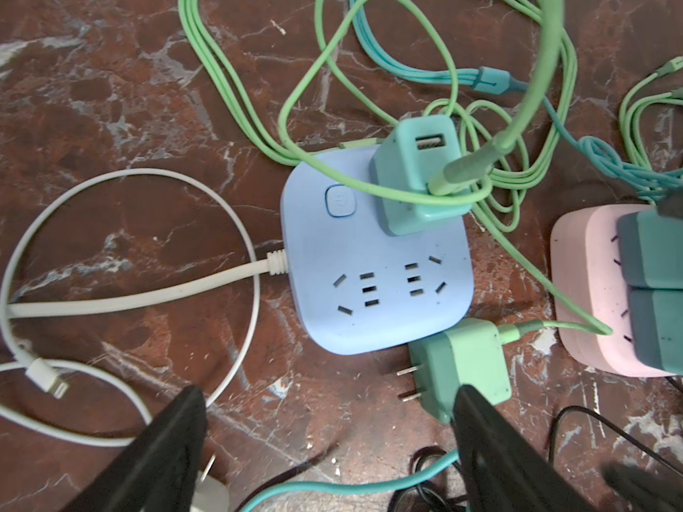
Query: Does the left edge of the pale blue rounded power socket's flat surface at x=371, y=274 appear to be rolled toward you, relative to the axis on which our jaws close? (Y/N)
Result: Y
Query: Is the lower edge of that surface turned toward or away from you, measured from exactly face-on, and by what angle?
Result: Toward by 1 degree
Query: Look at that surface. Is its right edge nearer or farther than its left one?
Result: Farther
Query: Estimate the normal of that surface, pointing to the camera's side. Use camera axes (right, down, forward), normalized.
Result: [0.24, -0.06, -0.97]
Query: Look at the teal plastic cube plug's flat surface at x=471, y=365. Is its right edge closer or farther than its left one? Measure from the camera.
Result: Farther
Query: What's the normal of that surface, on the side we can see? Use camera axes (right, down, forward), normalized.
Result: [0.29, -0.05, -0.96]
